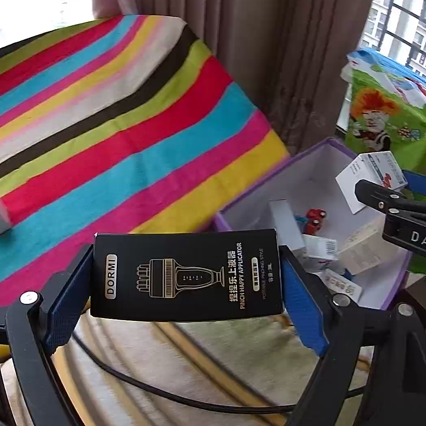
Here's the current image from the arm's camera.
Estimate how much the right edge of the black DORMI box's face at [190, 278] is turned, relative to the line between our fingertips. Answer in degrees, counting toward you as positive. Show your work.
Normal (right, down, forward): x=0.05, y=-0.35, z=-0.94
Line between the fingertips: x=0.99, y=0.00, z=0.13
Result: 4
